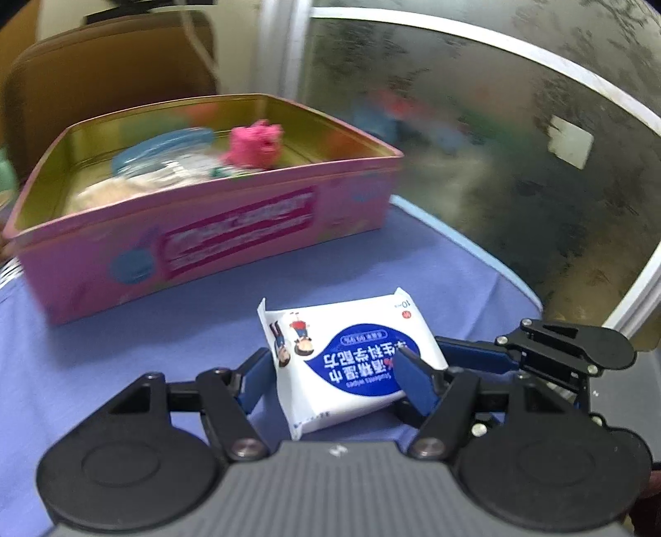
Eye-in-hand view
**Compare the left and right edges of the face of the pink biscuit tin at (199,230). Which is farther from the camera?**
The right edge

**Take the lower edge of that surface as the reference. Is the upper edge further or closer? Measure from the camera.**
Closer

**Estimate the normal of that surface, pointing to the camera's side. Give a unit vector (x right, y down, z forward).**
(0.55, 0.63, -0.54)

